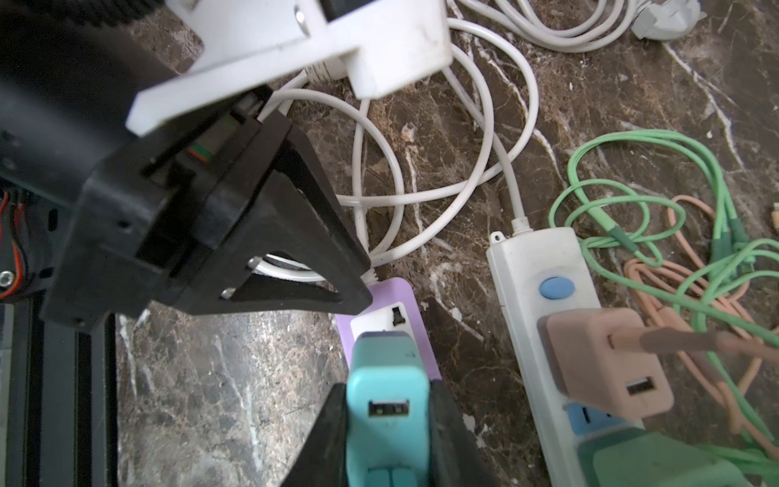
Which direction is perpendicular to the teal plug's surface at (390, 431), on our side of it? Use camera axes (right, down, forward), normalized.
[0.04, -0.08, -1.00]

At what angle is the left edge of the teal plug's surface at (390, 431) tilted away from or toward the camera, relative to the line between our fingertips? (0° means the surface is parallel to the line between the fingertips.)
2 deg toward.

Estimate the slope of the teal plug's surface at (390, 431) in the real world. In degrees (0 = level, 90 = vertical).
9 deg.

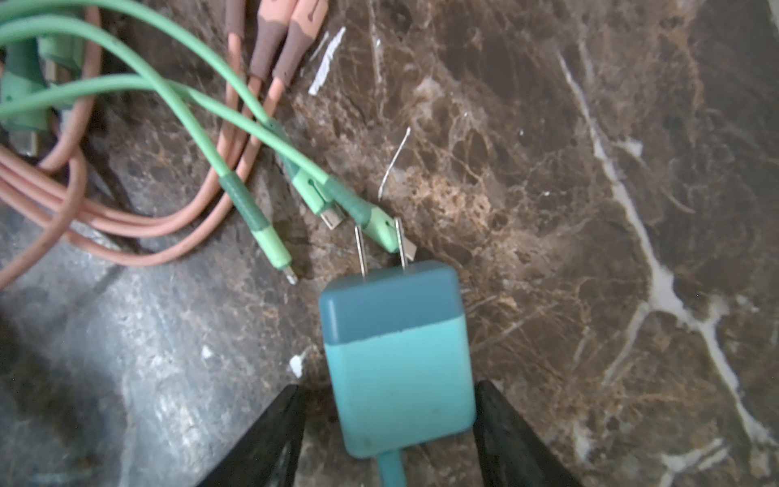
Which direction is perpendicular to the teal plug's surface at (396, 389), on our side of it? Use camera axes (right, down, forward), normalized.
[0.07, 0.09, -0.99]

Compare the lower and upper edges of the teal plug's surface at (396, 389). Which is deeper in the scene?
Lower.

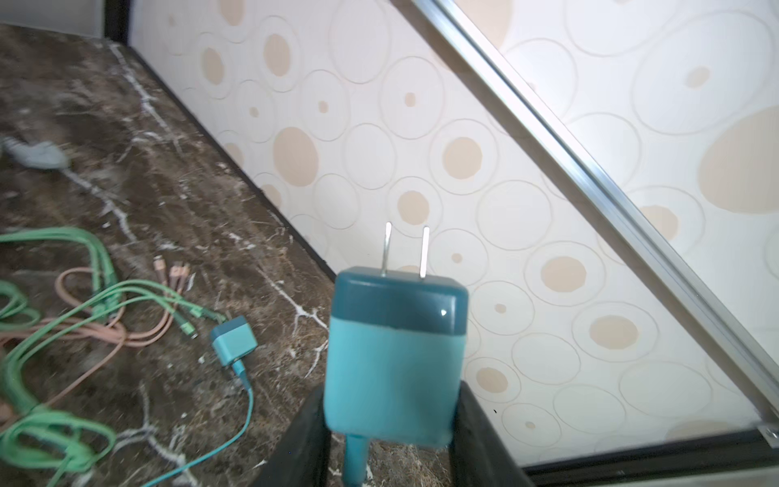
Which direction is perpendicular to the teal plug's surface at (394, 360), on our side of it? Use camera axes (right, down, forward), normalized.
[-0.04, 0.00, -1.00]

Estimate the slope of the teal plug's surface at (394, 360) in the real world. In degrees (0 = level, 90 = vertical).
58 deg.

